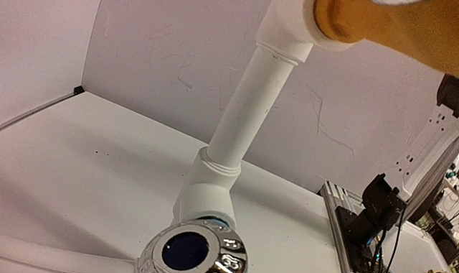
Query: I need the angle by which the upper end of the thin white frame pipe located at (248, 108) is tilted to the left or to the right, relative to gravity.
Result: 3° right.
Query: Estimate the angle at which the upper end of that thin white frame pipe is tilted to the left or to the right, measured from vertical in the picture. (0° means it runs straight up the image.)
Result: 28° right.
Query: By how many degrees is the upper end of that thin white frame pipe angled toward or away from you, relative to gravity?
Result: 0°.
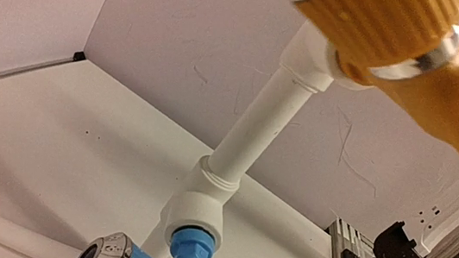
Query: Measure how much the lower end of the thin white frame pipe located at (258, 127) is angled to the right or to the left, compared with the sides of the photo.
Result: 38° left.
